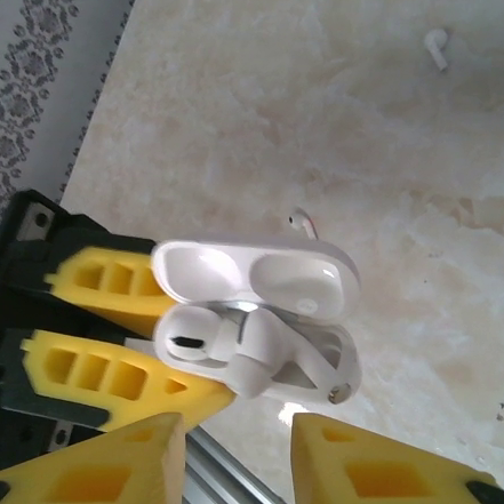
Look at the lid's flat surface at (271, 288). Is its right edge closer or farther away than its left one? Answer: closer
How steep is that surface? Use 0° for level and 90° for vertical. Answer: 36 deg
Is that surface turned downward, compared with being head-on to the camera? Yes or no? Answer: yes
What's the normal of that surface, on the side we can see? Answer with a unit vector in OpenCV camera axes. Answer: (-0.39, 0.44, -0.81)
